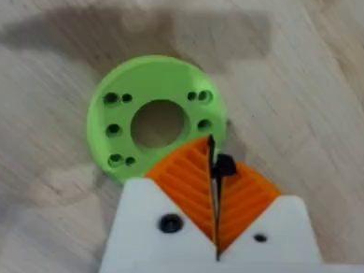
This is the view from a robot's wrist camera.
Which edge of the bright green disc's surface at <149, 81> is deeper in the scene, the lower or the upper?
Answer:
Lower
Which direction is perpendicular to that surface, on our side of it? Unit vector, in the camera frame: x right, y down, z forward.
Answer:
(0.21, 0.29, -0.93)
